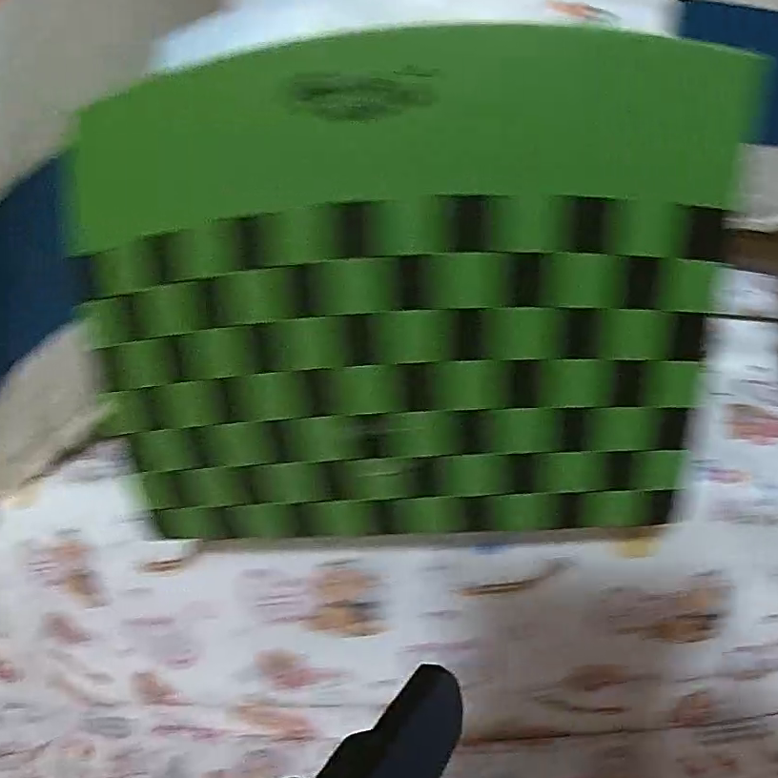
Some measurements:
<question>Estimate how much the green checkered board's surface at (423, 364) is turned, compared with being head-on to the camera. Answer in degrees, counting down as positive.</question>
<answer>23</answer>
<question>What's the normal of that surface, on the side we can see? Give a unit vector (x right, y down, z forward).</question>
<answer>[-0.17, 0.43, -0.89]</answer>
